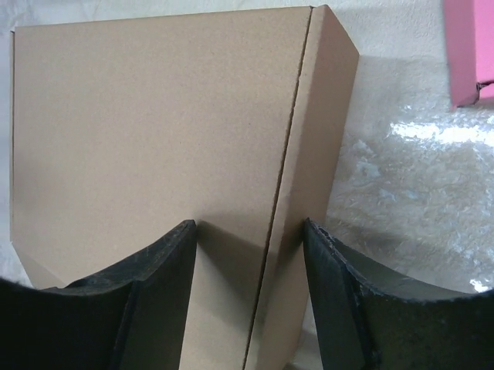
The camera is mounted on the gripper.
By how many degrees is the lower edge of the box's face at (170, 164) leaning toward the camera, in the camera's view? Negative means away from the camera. -1
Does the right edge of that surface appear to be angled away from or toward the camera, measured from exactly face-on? Toward.
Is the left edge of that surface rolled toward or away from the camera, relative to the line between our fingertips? Away.
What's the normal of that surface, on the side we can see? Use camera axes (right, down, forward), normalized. [-0.54, 0.06, -0.84]
